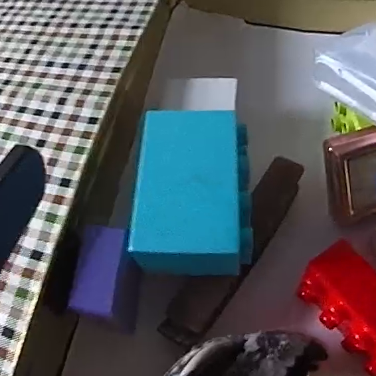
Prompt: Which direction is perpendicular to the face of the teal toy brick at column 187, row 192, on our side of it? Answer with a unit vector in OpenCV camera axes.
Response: (-0.11, -0.46, -0.88)

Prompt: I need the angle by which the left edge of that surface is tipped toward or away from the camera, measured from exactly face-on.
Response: away by 7 degrees

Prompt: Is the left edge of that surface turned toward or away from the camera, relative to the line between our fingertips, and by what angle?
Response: away by 5 degrees

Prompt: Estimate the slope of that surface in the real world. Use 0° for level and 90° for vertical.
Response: 2 degrees

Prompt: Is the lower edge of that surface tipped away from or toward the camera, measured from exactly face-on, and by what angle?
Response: toward by 27 degrees

